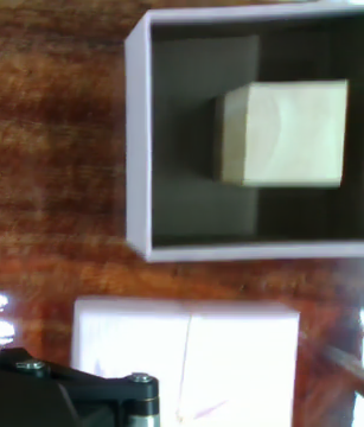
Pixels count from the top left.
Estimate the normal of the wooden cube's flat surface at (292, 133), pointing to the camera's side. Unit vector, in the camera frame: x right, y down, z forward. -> x=0.26, y=0.08, z=-0.96
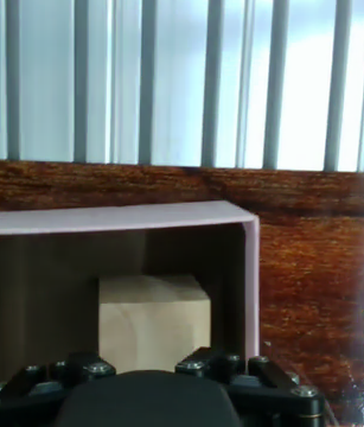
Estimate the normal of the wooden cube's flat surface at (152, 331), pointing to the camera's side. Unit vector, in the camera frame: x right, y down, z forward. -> x=0.14, y=0.11, z=-0.98
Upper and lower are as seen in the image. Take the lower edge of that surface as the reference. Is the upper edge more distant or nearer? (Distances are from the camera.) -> Nearer.
